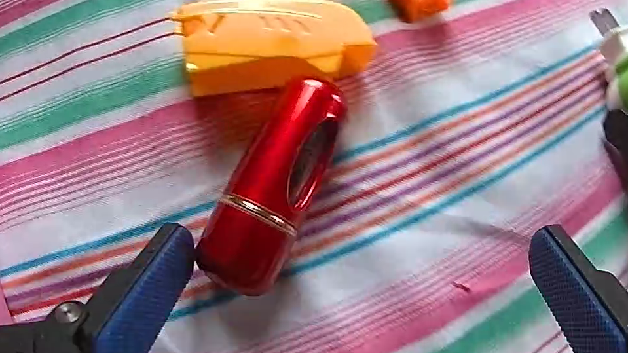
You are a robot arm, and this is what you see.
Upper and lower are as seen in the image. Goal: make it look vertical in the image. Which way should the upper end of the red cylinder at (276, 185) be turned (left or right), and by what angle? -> Turn it left by 26°
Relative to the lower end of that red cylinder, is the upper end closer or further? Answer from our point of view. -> Further
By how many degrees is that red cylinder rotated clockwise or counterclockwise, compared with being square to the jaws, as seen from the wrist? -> Clockwise by 28°
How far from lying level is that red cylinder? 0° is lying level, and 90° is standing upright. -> 3°
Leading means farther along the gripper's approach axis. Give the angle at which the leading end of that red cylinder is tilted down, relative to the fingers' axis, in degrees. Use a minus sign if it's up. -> -45
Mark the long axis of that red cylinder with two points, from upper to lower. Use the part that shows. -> (327, 81) and (227, 289)
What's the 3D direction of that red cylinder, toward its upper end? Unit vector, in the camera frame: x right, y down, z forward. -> [0.40, -0.88, 0.27]
